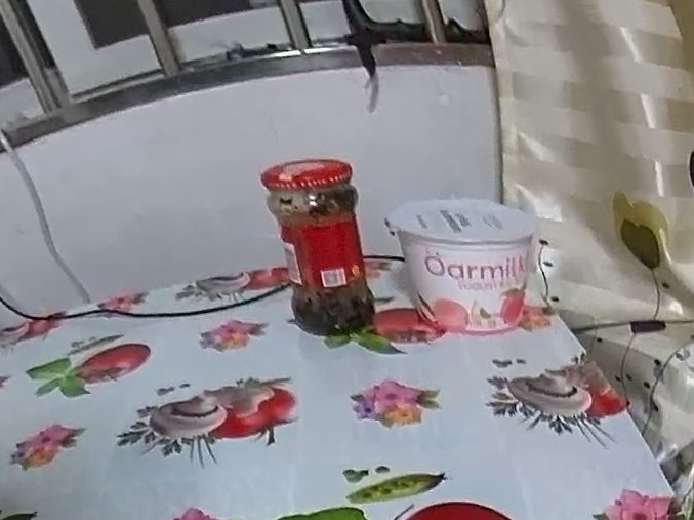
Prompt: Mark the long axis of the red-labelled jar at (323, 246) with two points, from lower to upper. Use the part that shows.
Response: (337, 334) and (305, 159)

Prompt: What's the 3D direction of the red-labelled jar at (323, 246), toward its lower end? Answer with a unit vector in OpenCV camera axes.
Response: (0.10, 0.94, 0.34)

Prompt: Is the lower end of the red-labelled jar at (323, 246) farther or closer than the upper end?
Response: farther

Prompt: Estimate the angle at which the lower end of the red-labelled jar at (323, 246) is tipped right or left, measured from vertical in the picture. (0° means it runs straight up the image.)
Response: 10 deg right

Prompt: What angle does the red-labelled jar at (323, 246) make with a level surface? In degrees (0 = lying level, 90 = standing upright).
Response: 89 deg

